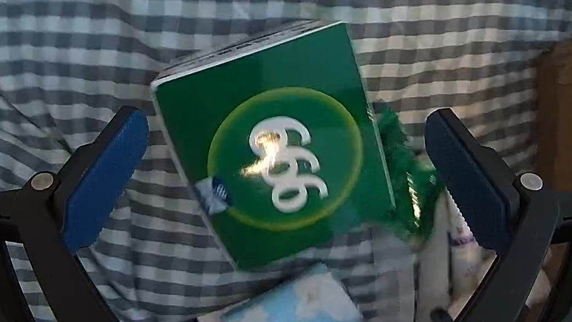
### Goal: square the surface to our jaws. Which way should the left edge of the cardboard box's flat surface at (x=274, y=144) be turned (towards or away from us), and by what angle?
Turn it 12° away from us.

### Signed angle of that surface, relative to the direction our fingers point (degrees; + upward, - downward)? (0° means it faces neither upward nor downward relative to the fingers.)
16

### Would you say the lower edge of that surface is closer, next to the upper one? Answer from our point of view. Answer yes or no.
No.

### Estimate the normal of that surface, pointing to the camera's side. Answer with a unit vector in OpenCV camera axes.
(0.22, 0.40, -0.89)

